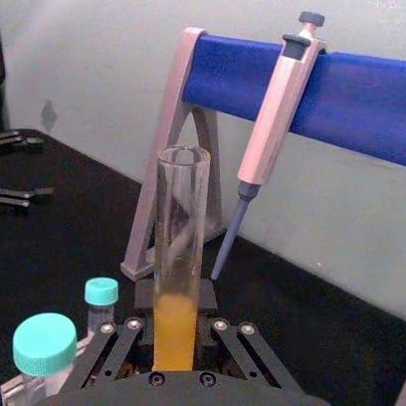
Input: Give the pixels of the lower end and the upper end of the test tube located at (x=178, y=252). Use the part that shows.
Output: (x=172, y=371) and (x=183, y=145)
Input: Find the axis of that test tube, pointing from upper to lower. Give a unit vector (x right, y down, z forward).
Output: (-0.07, 0.88, 0.48)
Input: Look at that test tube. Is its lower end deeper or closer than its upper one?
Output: Deeper.
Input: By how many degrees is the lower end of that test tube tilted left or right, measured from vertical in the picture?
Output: Left by 3 degrees.
